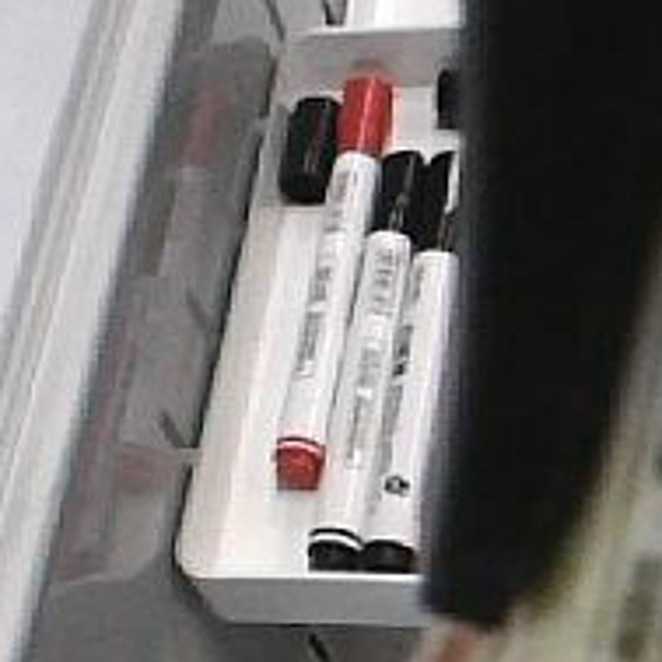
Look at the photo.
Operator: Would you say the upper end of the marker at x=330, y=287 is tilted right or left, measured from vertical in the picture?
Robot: Right
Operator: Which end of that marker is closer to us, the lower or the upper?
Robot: Lower
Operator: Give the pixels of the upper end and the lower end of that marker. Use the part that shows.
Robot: x=375, y=74 and x=288, y=488
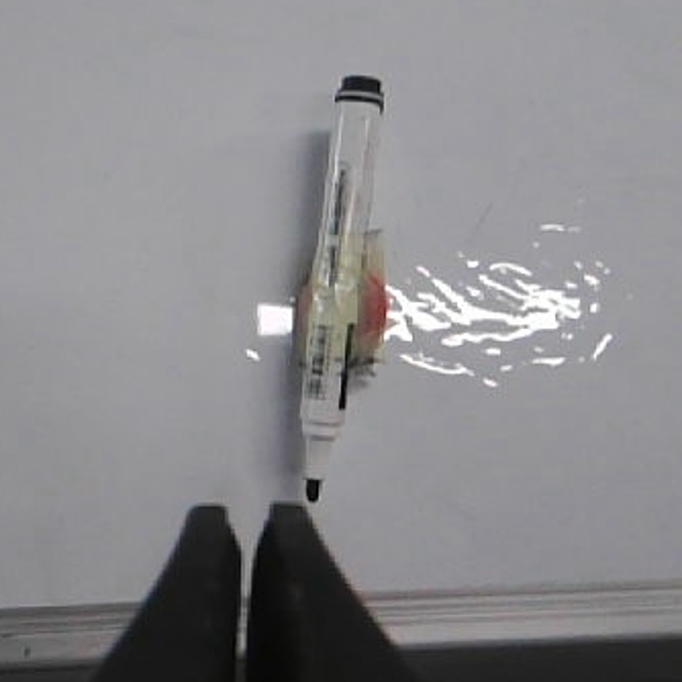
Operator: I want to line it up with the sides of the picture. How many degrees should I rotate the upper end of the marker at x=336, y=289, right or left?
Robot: Turn it left by 6 degrees
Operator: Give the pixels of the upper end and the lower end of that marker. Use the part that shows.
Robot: x=360, y=75 and x=313, y=501
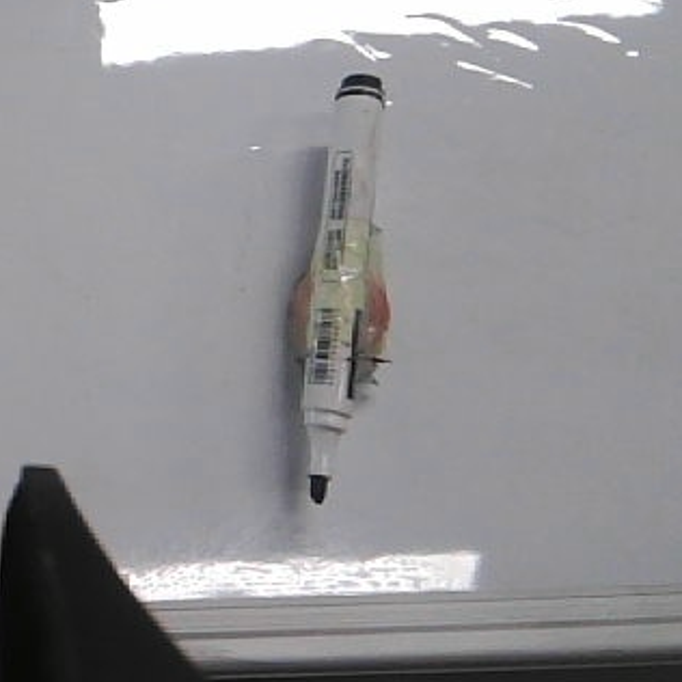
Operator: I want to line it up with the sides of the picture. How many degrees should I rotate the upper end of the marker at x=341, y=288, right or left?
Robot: Turn it left by 6 degrees
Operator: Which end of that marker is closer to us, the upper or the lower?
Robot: Lower
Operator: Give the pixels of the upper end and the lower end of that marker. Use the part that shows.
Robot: x=362, y=76 and x=321, y=502
